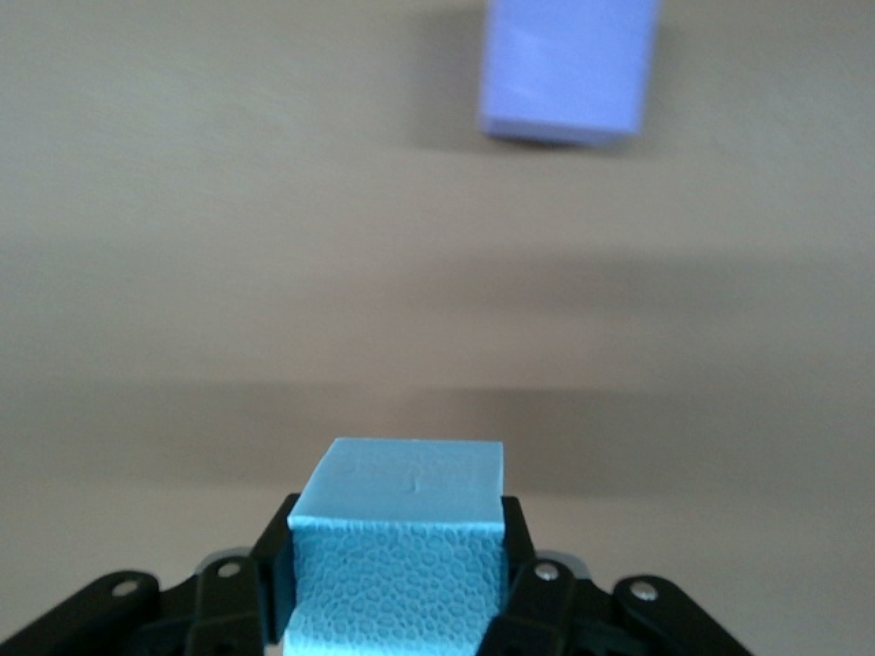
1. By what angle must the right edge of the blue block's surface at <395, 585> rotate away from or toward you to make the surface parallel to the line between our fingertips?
turn it 3 degrees away from me
